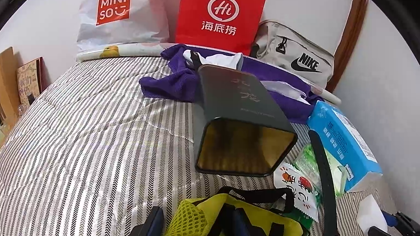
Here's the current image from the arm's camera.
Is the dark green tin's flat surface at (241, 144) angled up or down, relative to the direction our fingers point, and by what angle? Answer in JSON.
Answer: {"direction": "down", "degrees": 38}
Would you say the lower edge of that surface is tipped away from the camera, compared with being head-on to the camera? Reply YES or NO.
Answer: YES
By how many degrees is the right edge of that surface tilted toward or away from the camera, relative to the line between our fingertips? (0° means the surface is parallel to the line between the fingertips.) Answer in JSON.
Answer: {"direction": "away", "degrees": 2}
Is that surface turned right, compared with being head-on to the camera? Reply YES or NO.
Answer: YES
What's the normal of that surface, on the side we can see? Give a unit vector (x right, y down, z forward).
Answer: [0.09, 0.59, -0.80]
